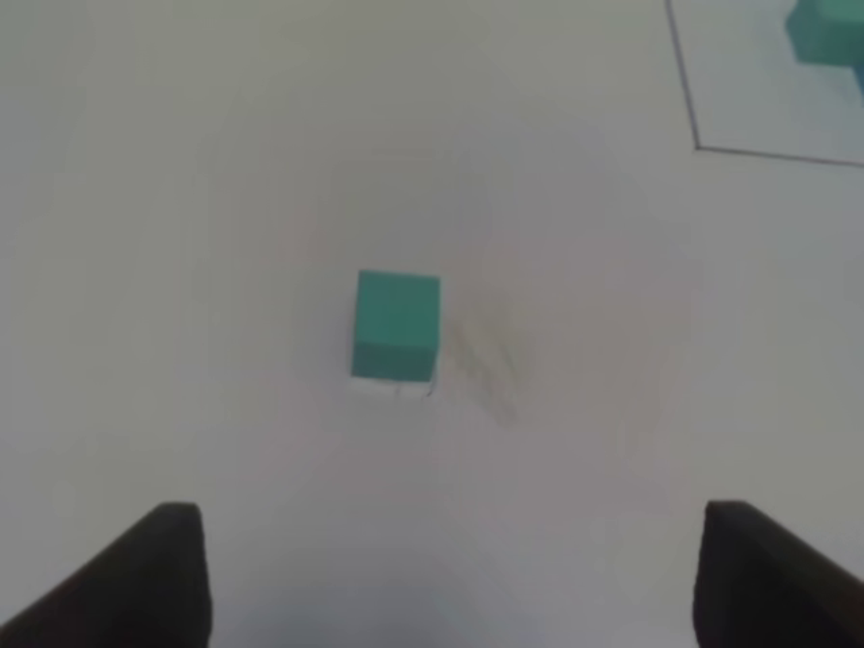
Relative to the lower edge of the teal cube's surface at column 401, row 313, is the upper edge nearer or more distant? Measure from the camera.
More distant
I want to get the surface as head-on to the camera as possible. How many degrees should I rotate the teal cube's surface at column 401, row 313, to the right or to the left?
Turn it 7° left
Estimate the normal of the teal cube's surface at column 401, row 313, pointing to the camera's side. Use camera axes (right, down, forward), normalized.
(0.15, -0.47, -0.87)
